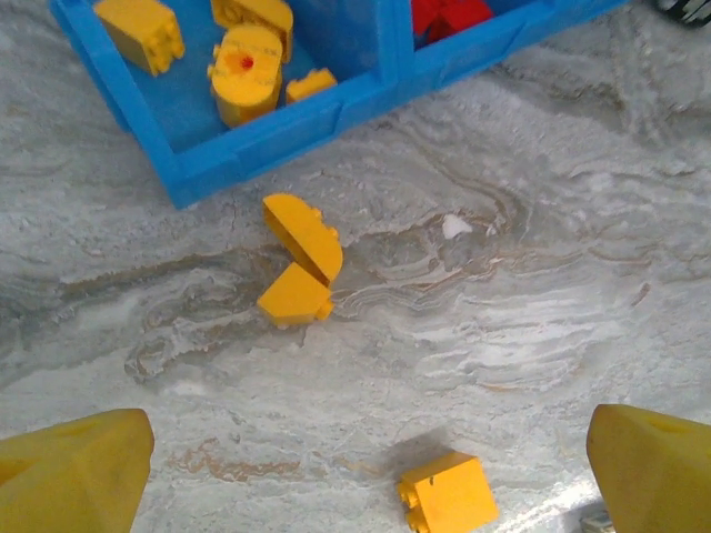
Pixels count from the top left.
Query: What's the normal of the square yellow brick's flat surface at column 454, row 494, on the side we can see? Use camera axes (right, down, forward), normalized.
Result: x=0.15, y=-0.28, z=-0.95
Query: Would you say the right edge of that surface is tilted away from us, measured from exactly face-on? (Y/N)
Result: Y
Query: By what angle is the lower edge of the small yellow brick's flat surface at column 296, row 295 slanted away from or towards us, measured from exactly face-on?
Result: 10 degrees towards us.
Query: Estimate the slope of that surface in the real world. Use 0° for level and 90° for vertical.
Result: 3 degrees.
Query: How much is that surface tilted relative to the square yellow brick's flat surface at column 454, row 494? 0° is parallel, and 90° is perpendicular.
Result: 3 degrees.
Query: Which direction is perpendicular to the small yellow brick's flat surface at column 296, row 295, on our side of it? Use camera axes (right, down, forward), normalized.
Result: x=0.17, y=-0.24, z=-0.96
